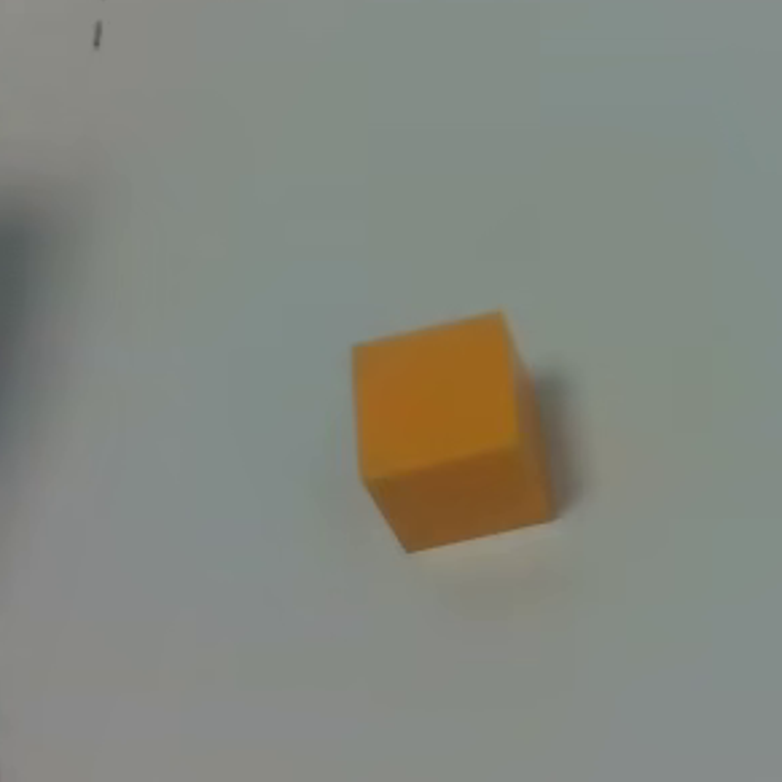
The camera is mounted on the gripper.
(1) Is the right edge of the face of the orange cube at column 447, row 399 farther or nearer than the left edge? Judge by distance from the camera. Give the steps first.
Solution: Normal (right, down, forward): x=-0.28, y=-0.56, z=-0.78
Result: Nearer
